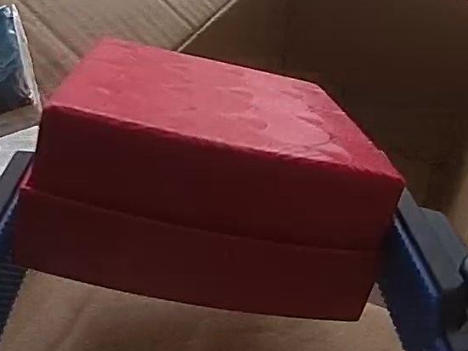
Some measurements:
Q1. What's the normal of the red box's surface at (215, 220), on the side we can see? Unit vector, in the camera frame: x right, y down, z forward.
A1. [0.08, 0.40, -0.91]

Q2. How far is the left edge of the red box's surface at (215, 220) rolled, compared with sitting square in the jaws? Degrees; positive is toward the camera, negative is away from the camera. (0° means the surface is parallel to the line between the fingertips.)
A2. 1

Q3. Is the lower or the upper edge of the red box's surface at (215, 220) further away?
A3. Lower.

